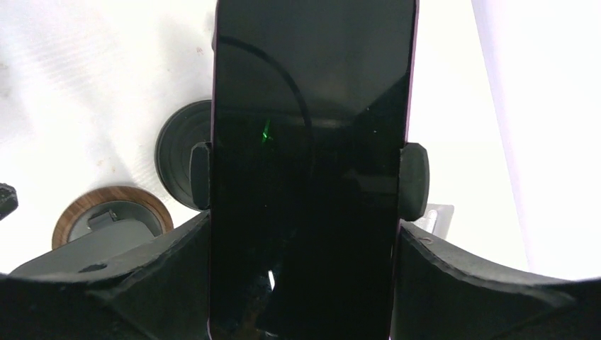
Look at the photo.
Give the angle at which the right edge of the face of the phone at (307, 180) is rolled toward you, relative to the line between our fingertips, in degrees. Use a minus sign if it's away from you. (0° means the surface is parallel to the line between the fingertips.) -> 6
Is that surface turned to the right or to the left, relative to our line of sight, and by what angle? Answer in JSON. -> {"direction": "left", "degrees": 5}
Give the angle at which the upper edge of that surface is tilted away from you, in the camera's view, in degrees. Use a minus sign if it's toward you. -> -7
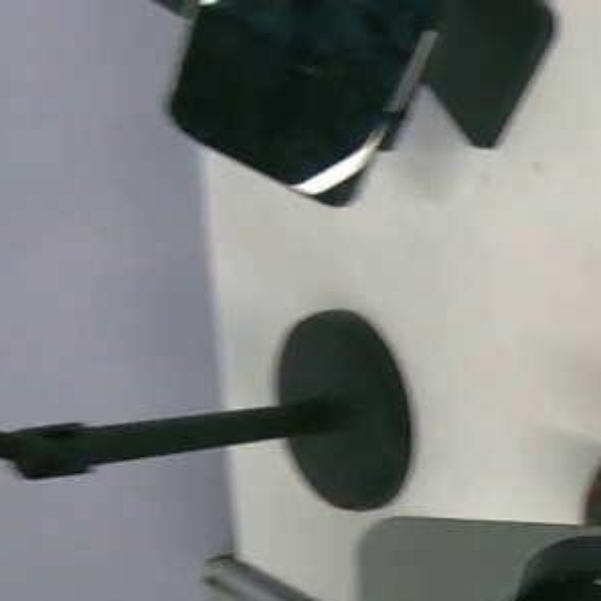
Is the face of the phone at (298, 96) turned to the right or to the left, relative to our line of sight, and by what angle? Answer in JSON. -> {"direction": "left", "degrees": 17}
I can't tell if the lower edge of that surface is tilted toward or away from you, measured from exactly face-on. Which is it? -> Away
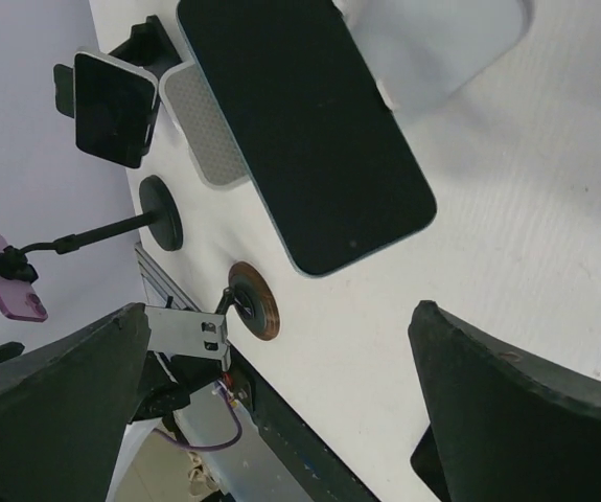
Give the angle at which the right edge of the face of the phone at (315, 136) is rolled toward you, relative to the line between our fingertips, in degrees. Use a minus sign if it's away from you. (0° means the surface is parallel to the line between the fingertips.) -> -7
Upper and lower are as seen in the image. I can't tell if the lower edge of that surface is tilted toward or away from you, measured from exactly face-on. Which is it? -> Toward
